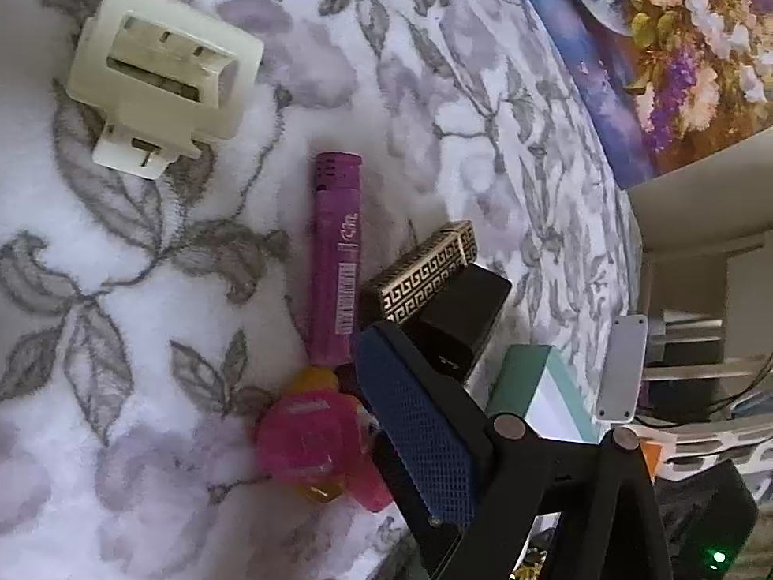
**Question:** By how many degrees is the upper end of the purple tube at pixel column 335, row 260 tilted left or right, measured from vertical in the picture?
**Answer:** 2 degrees right

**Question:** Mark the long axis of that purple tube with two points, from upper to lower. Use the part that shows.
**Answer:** column 336, row 152 and column 329, row 367

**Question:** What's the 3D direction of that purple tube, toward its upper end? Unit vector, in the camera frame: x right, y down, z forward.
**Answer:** x=0.02, y=-1.00, z=-0.03

